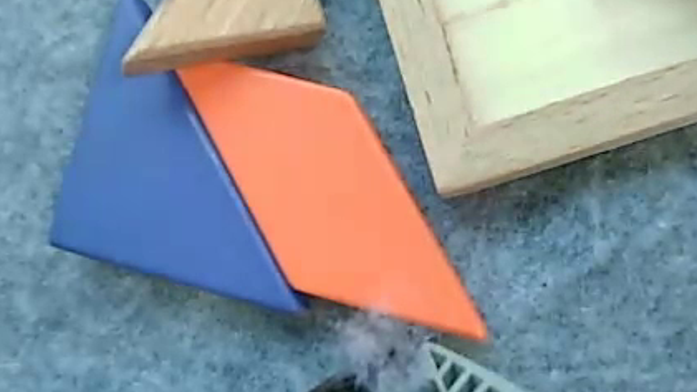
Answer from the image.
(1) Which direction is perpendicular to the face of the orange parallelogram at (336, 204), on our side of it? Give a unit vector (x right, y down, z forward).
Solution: x=-0.23, y=-0.12, z=-0.97
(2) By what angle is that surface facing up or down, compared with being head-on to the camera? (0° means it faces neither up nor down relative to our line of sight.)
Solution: up by 7 degrees
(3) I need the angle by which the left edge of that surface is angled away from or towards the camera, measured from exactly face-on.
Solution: away by 14 degrees
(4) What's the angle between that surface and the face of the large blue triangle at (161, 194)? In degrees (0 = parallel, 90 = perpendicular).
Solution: 0 degrees
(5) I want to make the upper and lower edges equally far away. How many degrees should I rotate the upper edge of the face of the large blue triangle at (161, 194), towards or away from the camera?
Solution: turn it towards the camera by 7 degrees
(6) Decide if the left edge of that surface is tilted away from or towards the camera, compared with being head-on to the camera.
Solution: away
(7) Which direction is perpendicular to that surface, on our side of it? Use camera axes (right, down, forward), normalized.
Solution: x=-0.23, y=-0.12, z=-0.97
